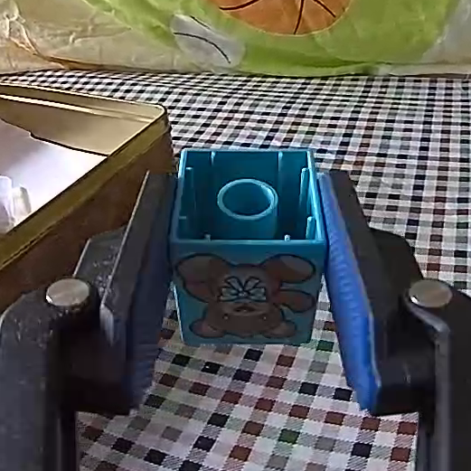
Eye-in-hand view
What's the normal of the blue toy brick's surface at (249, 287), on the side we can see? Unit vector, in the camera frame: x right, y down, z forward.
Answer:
x=-0.05, y=0.70, z=-0.71
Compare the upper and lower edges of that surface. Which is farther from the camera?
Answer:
Lower.
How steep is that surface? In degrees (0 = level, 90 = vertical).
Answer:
83 degrees.
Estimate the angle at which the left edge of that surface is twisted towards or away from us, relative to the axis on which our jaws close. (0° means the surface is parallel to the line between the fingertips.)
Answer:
2 degrees away.
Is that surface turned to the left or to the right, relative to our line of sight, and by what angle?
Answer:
3 degrees left.
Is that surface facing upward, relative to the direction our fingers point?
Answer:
No.
